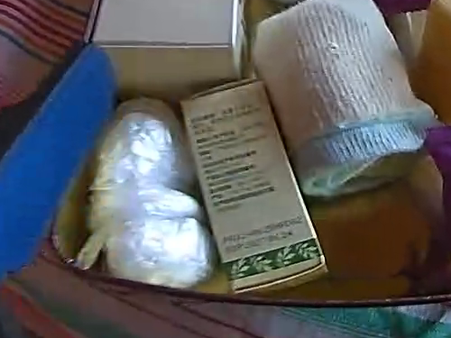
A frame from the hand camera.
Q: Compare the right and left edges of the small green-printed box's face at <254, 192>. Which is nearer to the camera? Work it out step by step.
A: Normal (right, down, forward): (-0.19, -0.28, -0.94)
Result: Right.
